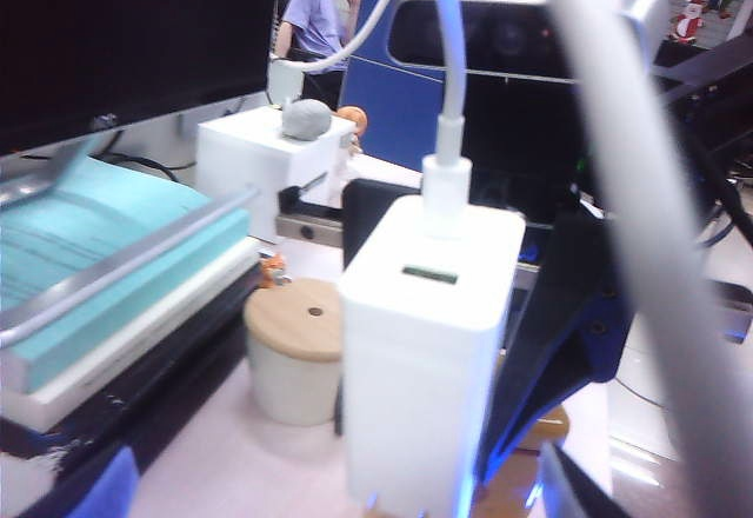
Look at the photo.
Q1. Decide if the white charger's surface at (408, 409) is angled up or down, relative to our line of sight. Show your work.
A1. Normal (right, down, forward): [-0.33, 0.56, -0.76]
Result: down

